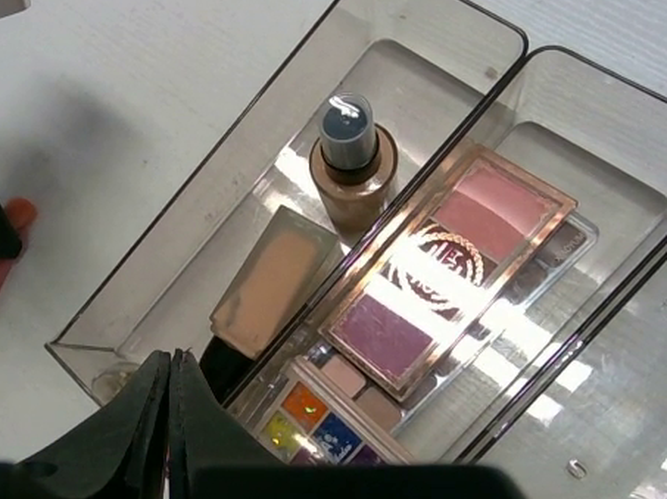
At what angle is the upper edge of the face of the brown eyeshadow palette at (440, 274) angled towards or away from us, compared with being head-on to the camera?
8 degrees away from us
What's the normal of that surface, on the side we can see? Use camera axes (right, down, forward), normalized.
[-0.14, -0.19, -0.97]
